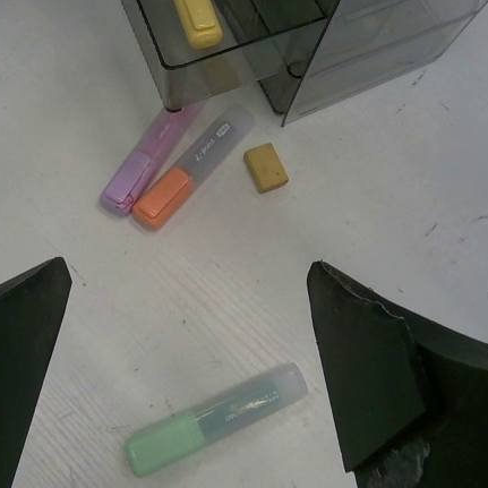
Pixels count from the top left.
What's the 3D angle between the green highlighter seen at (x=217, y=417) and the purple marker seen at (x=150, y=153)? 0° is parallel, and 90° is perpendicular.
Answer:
37°.
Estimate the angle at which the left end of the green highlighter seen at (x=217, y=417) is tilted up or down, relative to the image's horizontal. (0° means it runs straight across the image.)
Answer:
Down by 26°.
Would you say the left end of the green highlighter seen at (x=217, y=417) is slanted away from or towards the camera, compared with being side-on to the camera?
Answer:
Towards the camera.
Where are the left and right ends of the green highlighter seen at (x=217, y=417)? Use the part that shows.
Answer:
(x=128, y=460) and (x=302, y=375)
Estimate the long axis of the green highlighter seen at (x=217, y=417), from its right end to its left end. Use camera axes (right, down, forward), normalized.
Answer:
x=-0.87, y=0.33, z=-0.36
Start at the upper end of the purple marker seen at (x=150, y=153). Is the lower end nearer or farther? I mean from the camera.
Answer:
Nearer.
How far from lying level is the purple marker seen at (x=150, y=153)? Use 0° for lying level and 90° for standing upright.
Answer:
5°.
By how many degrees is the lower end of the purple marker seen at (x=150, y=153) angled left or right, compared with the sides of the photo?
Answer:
Left by 37°.
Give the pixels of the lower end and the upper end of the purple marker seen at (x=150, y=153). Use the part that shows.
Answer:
(x=108, y=209) and (x=192, y=97)
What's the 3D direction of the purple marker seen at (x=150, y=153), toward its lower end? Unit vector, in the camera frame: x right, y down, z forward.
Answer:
x=-0.46, y=0.80, z=-0.38
